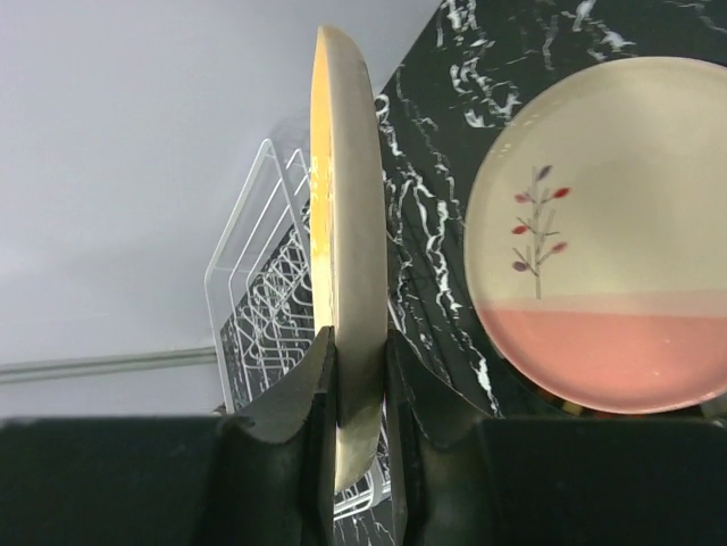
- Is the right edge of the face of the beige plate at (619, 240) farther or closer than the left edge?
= Closer
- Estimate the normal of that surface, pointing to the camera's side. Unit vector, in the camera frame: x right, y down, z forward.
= x=-0.87, y=0.02, z=-0.50
